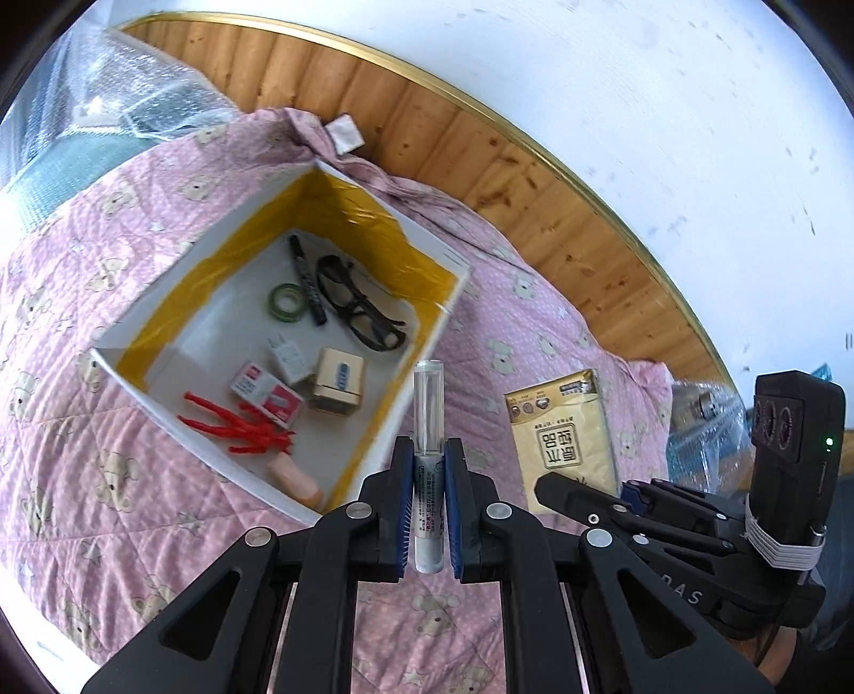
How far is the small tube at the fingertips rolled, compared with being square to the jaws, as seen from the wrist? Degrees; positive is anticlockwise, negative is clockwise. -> 0
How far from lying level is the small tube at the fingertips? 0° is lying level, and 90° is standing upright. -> 16 degrees.
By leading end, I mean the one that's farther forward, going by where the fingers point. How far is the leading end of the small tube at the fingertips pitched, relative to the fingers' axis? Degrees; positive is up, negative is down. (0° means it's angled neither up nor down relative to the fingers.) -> 67
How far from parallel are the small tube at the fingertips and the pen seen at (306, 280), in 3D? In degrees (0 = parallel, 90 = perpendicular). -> 26 degrees.
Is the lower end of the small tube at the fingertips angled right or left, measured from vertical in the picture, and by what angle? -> 1 degree left.
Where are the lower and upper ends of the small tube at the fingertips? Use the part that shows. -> (428, 573) and (430, 360)
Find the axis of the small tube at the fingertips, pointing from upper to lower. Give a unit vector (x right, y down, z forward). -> (-0.01, 0.98, -0.19)
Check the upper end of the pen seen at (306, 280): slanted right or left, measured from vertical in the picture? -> Left.
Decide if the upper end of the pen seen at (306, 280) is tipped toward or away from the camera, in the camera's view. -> Away.
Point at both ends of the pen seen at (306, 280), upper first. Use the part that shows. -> (292, 235) and (322, 324)
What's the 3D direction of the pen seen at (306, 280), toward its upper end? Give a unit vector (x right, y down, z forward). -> (-0.42, -0.88, 0.22)
